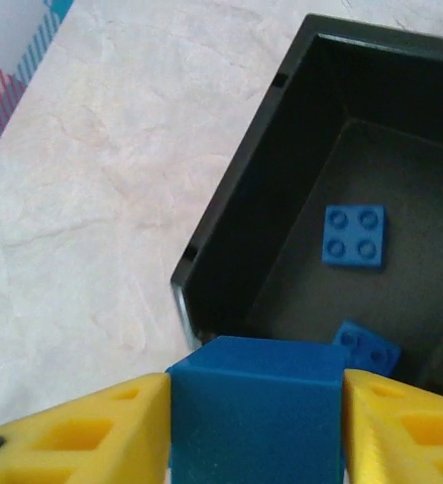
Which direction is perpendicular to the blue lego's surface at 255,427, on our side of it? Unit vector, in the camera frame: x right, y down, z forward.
x=-0.26, y=0.01, z=-0.97
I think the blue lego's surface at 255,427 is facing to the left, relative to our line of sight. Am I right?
Yep
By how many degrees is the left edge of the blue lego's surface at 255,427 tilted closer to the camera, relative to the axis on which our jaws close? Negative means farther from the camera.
-10
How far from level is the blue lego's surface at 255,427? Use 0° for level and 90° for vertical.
19 deg
